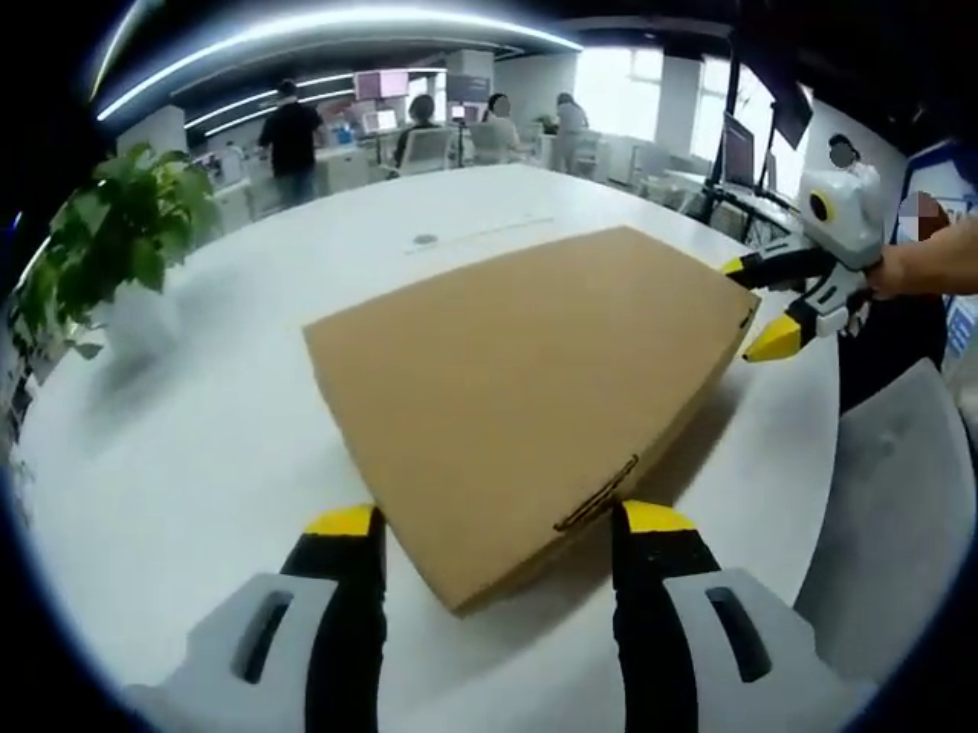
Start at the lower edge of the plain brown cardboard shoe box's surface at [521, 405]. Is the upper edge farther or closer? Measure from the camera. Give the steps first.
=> Normal (right, down, forward): (0.03, -0.72, -0.70)
Result: Farther
